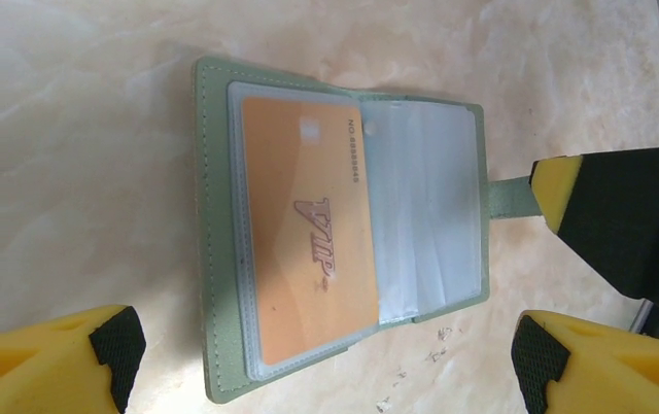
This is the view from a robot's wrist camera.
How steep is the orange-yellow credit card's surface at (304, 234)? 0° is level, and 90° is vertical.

3°

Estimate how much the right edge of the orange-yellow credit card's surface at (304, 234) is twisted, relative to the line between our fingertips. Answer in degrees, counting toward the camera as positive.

-37

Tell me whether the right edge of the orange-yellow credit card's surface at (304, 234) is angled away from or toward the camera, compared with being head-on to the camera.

away from the camera

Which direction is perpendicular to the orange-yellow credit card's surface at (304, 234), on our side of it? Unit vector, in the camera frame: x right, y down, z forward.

[0.62, 0.00, -0.79]

